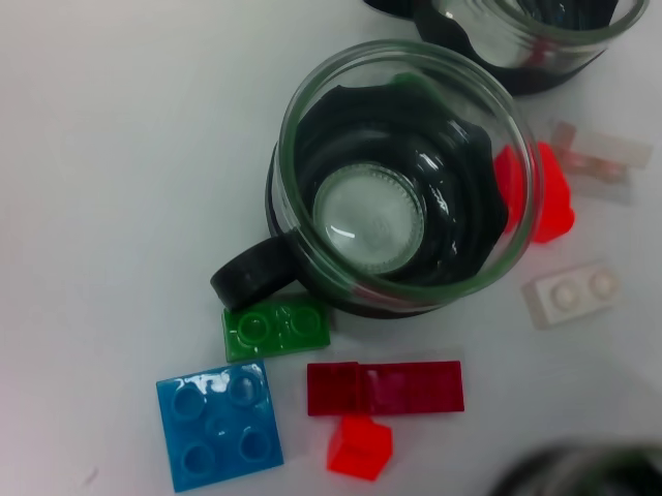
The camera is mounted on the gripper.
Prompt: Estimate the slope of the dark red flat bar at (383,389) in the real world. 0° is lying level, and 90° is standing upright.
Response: 8°

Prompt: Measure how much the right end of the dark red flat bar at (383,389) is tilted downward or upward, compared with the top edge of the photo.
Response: 1° upward

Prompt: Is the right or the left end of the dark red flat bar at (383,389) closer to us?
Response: the left end

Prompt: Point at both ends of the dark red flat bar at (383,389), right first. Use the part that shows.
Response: (462,388) and (306,390)

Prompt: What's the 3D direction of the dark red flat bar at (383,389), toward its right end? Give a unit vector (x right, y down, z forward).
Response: (1.00, 0.01, 0.08)

